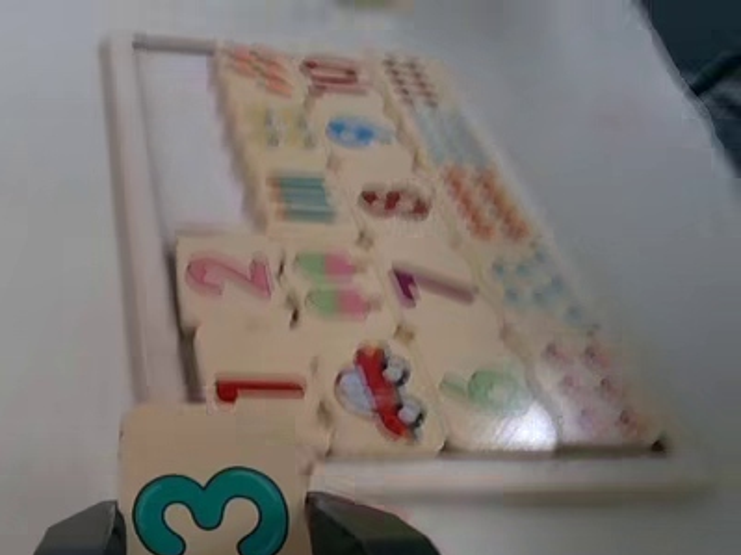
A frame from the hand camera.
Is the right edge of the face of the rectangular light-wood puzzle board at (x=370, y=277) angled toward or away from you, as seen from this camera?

Away

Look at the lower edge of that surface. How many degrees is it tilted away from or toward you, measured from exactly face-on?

53 degrees toward

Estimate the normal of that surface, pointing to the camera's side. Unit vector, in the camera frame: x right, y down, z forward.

[0.31, -0.75, -0.58]

